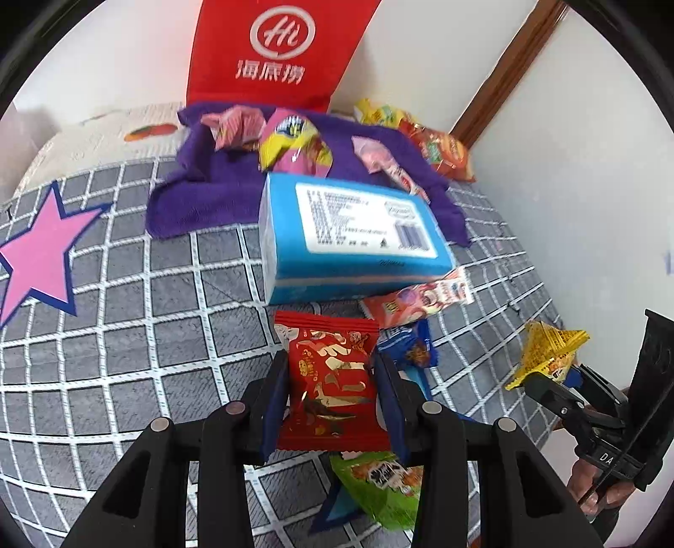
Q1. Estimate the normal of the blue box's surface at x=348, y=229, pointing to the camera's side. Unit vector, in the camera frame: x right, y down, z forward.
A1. (0.36, -0.48, -0.80)

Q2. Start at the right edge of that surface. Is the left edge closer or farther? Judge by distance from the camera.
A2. closer

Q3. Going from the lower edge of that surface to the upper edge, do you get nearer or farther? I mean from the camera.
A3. farther

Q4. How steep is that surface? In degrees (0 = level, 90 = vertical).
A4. 3 degrees

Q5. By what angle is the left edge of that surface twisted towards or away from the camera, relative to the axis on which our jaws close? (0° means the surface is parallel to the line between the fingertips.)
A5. 20 degrees towards the camera

